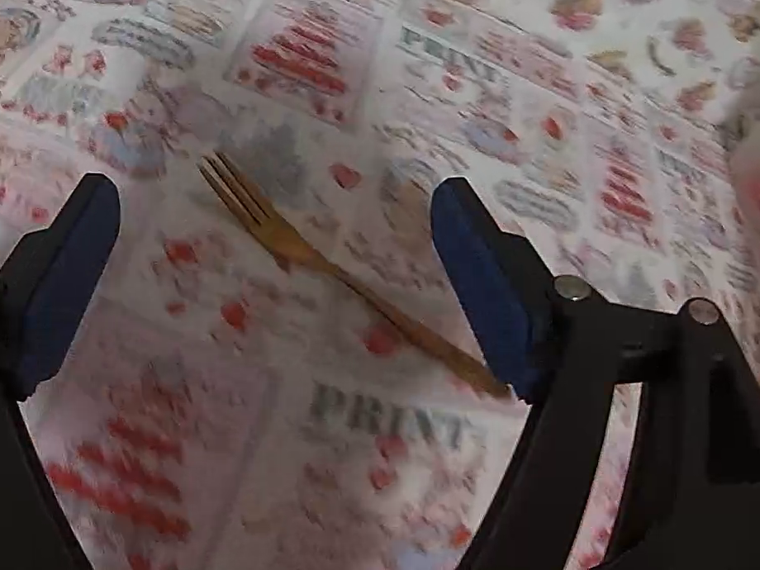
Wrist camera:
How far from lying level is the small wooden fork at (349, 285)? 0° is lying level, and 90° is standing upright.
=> 0 deg
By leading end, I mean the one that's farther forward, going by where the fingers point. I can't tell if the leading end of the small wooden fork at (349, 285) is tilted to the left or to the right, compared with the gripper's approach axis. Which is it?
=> left
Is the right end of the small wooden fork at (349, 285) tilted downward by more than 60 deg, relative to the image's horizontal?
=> no
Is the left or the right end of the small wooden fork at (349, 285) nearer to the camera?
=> left
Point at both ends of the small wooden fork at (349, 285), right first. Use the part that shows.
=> (509, 391) and (196, 165)
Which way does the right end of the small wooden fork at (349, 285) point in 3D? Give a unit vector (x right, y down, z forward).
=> (0.79, 0.59, 0.17)
